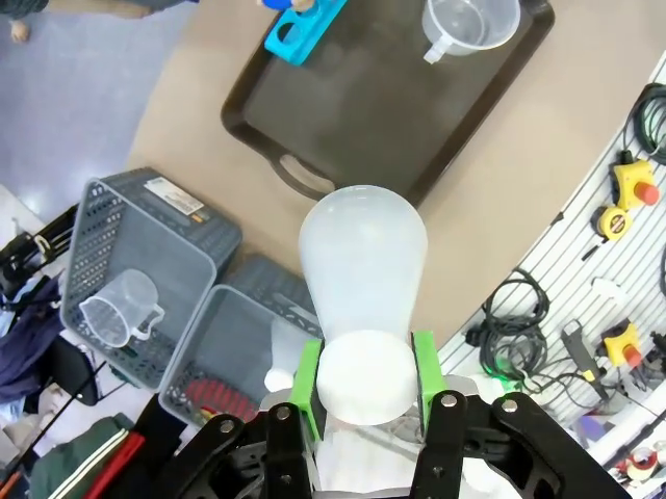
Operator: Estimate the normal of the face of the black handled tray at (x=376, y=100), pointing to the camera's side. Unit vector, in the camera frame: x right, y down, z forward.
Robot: [-0.14, 0.40, -0.91]
